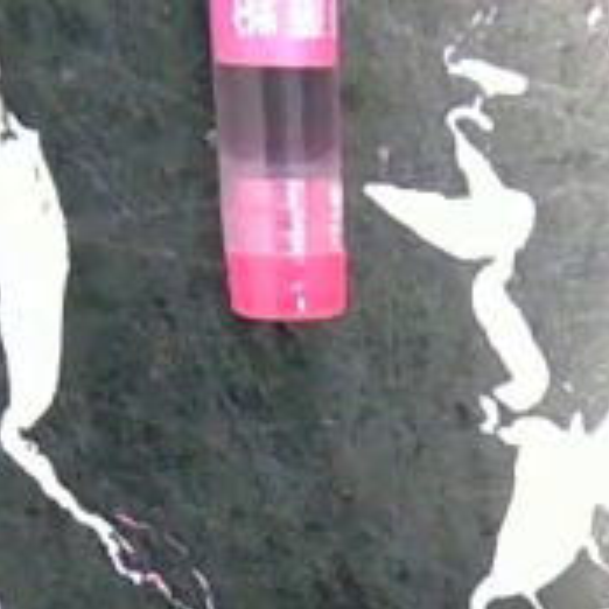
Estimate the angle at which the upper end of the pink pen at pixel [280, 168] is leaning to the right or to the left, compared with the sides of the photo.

3 degrees left

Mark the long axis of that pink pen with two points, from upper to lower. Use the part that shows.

[272, 1] and [287, 323]

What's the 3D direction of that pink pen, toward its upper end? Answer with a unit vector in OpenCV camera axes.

[-0.02, -1.00, -0.04]

